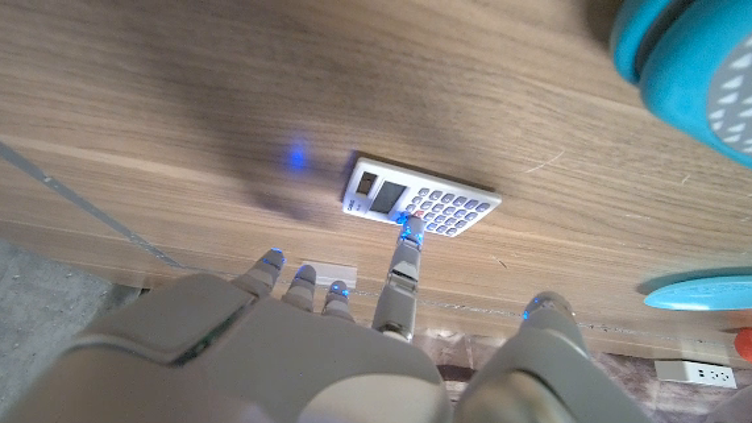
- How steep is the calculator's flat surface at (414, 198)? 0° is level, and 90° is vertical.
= 7°
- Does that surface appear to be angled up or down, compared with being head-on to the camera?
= down
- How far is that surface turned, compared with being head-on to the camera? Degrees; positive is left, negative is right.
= 1
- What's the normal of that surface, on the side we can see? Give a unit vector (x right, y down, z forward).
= [-0.08, 0.82, -0.57]
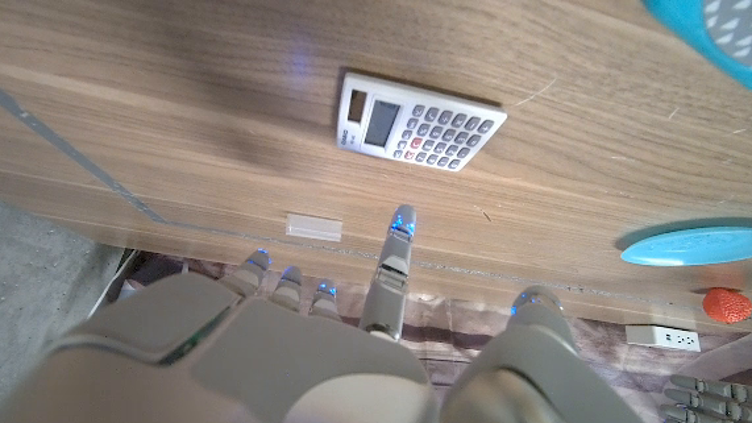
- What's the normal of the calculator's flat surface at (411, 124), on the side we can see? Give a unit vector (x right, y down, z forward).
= [-0.10, 0.88, -0.46]
